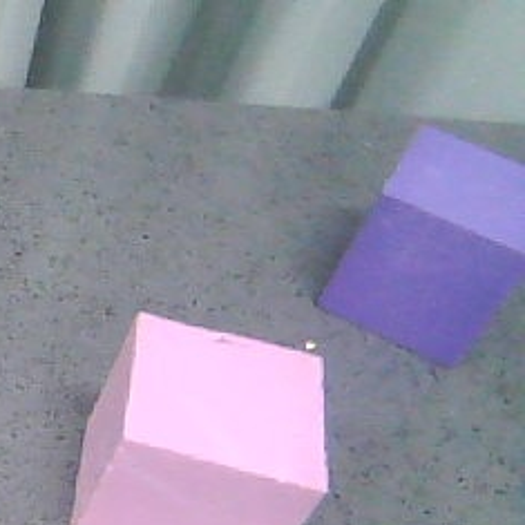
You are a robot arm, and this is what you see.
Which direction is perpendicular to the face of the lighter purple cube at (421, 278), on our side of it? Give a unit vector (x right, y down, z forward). x=-0.30, y=0.48, z=-0.82
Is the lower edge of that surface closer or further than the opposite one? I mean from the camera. further
